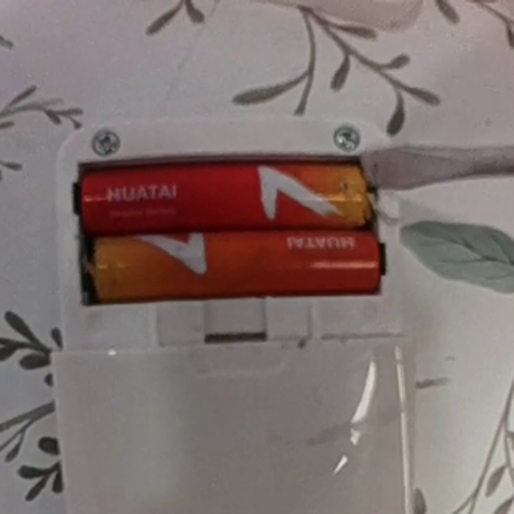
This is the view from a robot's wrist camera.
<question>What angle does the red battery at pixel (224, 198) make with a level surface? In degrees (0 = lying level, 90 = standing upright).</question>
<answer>3 deg</answer>
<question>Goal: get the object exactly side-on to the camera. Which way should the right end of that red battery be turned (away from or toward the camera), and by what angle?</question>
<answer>Turn it 3 deg toward the camera</answer>
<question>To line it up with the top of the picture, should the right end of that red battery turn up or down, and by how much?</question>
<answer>Turn it 1 deg down</answer>
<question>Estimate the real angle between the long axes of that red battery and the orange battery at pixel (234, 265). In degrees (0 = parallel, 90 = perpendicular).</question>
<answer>1 deg</answer>
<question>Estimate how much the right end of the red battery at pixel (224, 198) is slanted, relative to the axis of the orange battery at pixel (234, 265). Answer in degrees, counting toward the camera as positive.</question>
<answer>0</answer>
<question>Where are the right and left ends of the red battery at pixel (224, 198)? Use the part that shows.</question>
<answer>(370, 199) and (78, 205)</answer>
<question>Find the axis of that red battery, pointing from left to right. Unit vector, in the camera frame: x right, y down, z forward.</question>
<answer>[0.99, -0.02, 0.10]</answer>
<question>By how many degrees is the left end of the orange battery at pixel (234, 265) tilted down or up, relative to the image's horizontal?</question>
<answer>2 deg down</answer>
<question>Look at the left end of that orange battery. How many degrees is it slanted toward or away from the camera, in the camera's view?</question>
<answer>4 deg toward</answer>
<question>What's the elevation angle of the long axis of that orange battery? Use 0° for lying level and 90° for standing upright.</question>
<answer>3 deg</answer>
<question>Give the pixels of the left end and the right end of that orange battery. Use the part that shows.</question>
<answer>(86, 273) and (382, 262)</answer>
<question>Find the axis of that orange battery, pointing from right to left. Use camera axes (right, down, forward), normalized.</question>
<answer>[-0.99, 0.03, -0.10]</answer>
